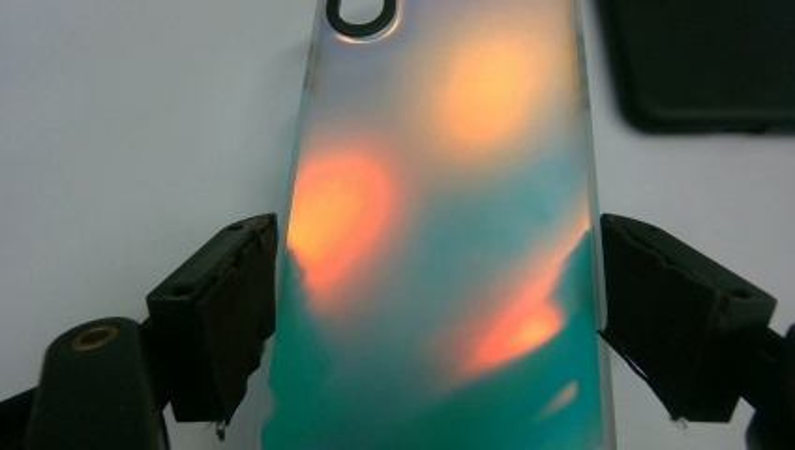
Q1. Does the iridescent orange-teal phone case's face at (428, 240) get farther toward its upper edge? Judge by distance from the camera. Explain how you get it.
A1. Normal (right, down, forward): (-0.03, -0.25, -0.97)
Result: yes

